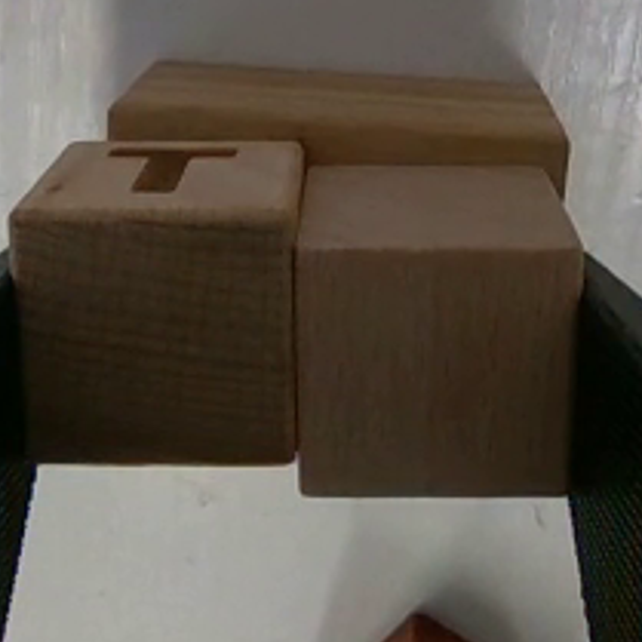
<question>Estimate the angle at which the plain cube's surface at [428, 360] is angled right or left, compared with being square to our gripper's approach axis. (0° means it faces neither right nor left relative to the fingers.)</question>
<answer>0 degrees</answer>
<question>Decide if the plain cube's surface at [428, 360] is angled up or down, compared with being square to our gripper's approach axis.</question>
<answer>up</answer>
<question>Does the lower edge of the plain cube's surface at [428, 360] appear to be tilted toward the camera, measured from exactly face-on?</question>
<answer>no</answer>
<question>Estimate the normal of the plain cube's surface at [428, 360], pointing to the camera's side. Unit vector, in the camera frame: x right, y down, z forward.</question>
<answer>[-0.03, 0.39, -0.92]</answer>
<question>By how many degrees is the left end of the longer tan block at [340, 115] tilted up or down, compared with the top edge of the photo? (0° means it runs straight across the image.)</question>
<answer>up by 6 degrees</answer>
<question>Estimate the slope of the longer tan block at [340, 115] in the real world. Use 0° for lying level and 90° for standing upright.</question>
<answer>5 degrees</answer>
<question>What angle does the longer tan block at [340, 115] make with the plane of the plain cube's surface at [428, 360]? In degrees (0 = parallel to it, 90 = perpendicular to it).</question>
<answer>6 degrees</answer>
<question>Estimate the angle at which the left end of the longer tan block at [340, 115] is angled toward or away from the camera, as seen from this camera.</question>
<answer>away from the camera by 6 degrees</answer>
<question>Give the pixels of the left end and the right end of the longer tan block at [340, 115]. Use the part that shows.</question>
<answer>[110, 91] and [569, 138]</answer>
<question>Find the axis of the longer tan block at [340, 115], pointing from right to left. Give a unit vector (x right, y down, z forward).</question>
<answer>[-0.99, -0.12, 0.10]</answer>
